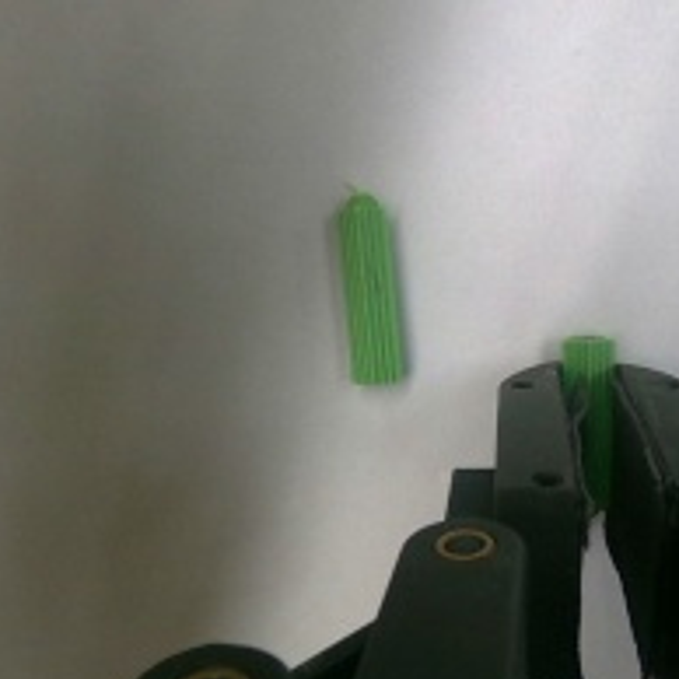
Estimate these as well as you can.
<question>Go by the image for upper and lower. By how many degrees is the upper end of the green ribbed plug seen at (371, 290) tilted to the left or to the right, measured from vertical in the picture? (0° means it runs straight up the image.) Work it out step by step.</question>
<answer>Ends: upper (362, 193); lower (380, 384)
Result: 5° to the left</answer>
